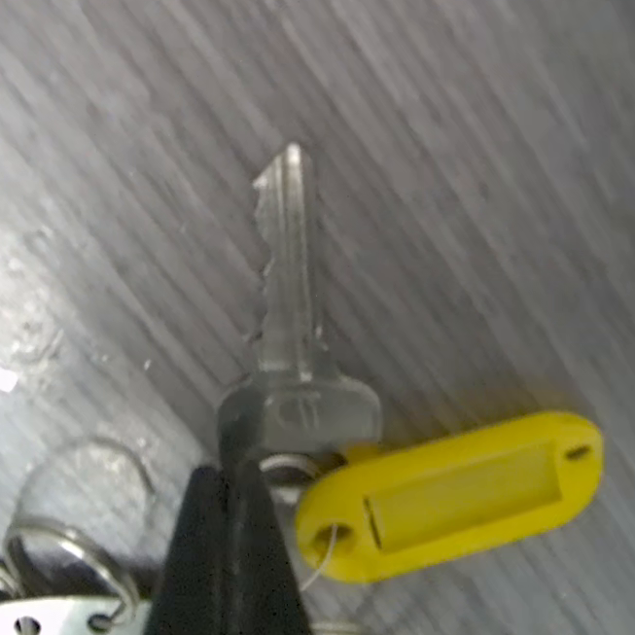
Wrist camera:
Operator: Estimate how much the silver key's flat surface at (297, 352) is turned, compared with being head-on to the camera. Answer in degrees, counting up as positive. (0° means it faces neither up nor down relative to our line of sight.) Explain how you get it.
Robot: Normal (right, down, forward): [0.11, 0.46, -0.88]
Result: -30
